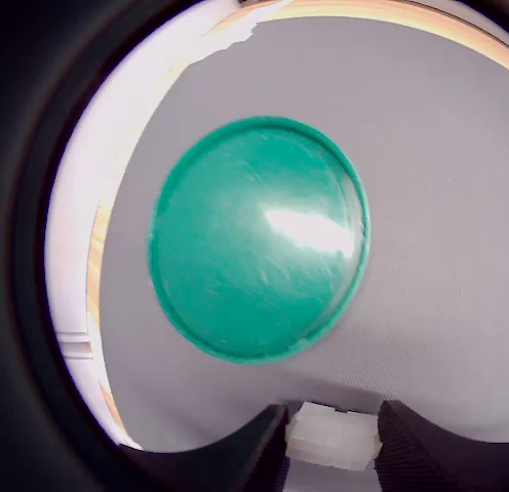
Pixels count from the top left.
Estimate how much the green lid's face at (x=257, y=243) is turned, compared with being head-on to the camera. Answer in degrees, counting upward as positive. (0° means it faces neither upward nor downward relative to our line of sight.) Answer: 8
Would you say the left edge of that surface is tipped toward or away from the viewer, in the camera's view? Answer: away
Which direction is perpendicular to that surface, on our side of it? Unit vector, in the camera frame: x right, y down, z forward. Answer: x=-0.37, y=-0.12, z=-0.92
